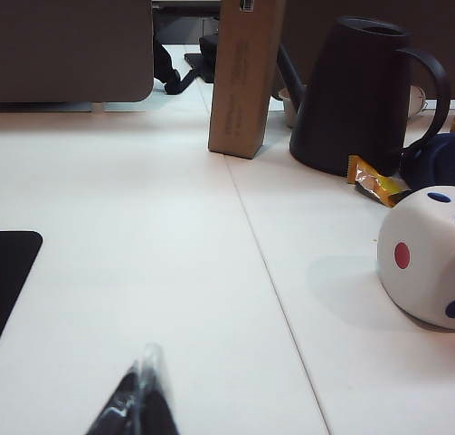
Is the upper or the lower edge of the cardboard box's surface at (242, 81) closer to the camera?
upper

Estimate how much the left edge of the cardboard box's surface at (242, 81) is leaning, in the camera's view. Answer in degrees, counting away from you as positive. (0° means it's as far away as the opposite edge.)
15

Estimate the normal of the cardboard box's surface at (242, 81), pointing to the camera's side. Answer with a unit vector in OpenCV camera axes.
(-0.28, 0.46, -0.84)

